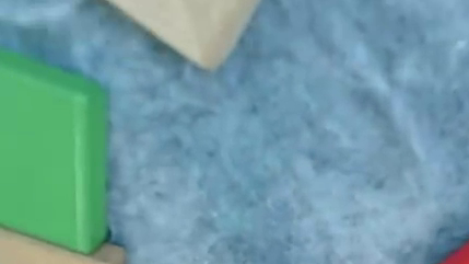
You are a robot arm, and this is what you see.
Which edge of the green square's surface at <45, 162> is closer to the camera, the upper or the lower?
upper
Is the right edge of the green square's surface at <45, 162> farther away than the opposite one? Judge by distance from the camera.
no
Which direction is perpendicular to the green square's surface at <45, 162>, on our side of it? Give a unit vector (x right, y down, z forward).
(-0.33, 0.34, -0.88)
